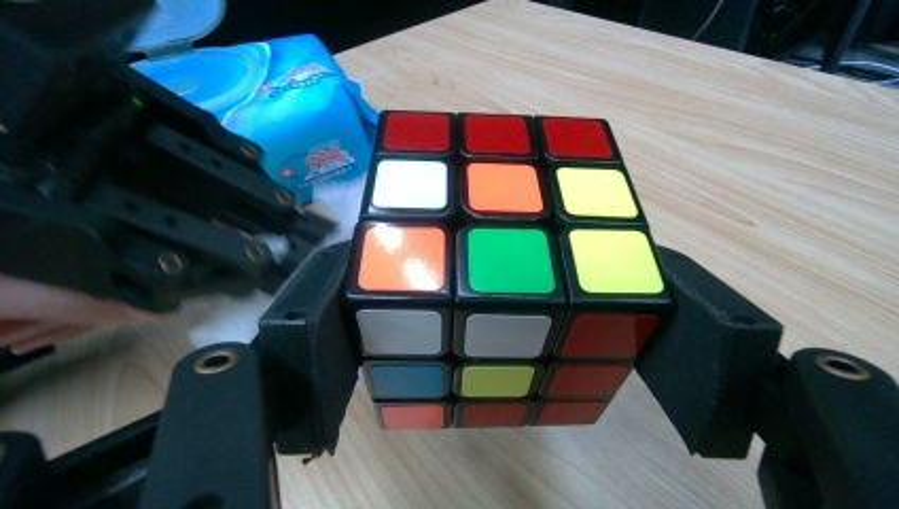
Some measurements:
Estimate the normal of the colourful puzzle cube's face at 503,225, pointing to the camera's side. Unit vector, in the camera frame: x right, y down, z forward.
x=0.05, y=-0.60, z=-0.80

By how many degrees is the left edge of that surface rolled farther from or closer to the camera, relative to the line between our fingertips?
3° closer.

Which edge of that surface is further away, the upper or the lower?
Upper.

